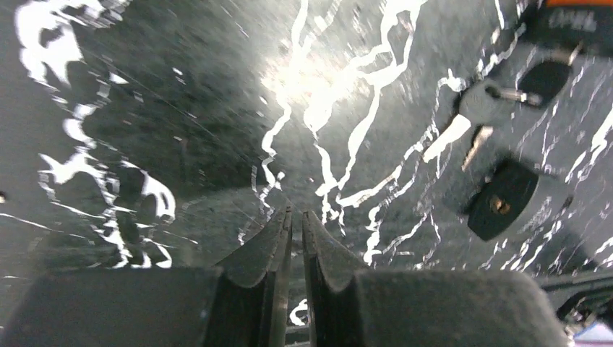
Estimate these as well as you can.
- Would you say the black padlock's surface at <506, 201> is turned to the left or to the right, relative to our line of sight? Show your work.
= Normal (right, down, forward): [-0.86, -0.09, -0.50]
Result: Left.
